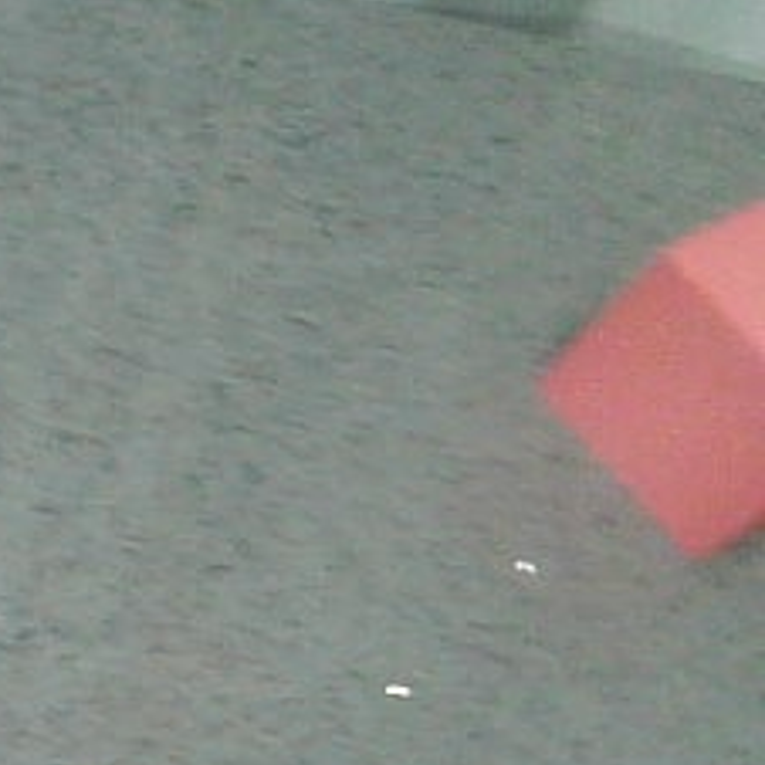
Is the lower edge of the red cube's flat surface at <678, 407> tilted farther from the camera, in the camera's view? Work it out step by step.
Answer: Normal (right, down, forward): x=-0.70, y=0.35, z=-0.62
Result: yes
